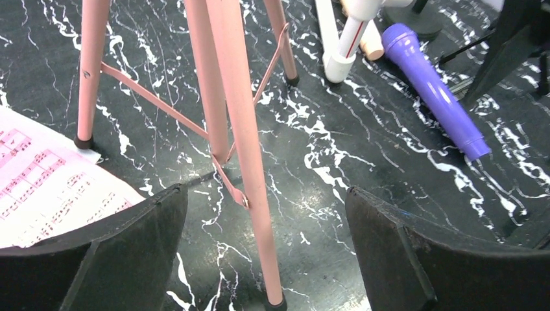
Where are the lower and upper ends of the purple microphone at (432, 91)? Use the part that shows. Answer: (481, 157) and (387, 28)
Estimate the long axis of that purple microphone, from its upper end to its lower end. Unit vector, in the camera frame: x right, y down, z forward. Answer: [0.38, 0.86, -0.35]
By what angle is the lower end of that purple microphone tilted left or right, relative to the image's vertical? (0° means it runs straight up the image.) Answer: 36 deg right
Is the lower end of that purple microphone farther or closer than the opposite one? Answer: Closer
